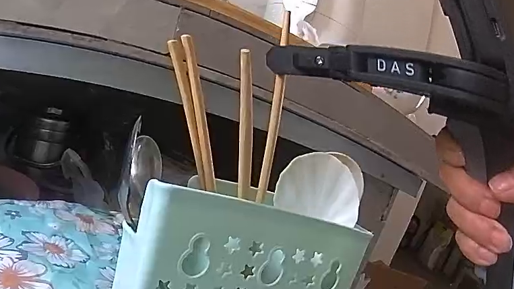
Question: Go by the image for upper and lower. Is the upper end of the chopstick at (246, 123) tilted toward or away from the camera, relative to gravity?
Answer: Toward.

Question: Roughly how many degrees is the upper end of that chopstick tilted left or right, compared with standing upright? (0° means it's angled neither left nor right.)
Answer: Left by 16°.

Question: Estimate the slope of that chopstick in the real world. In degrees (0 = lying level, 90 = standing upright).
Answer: 69°.

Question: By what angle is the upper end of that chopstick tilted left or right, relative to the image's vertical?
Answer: Right by 1°.

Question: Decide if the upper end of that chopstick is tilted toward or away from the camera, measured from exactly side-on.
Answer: Toward.

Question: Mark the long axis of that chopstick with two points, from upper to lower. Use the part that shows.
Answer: (245, 48) and (243, 199)

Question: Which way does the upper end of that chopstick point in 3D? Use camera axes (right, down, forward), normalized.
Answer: x=0.07, y=-0.93, z=-0.37

